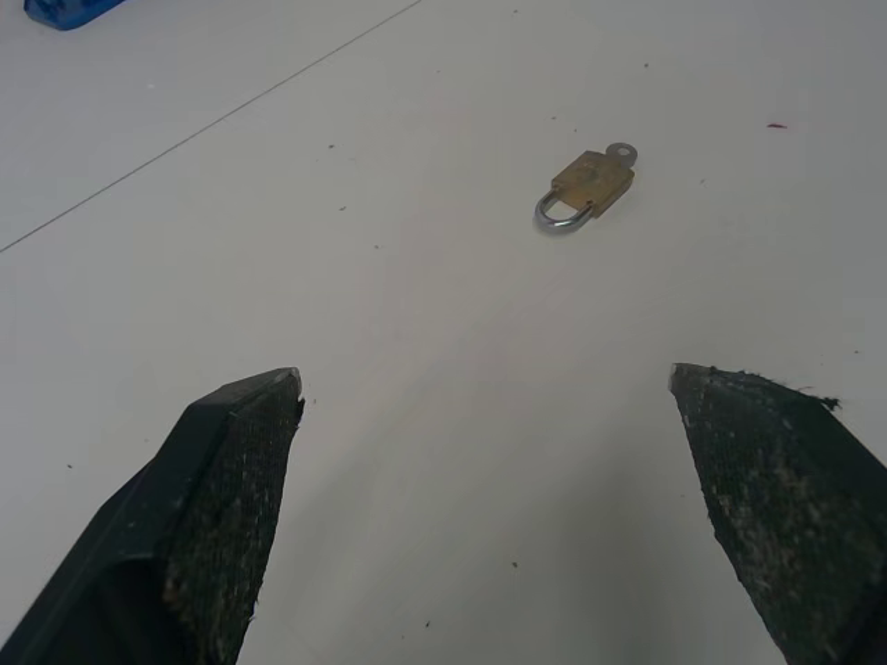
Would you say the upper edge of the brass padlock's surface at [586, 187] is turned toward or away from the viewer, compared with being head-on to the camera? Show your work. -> Normal (right, down, forward): (-0.18, -0.48, -0.86)
Result: away
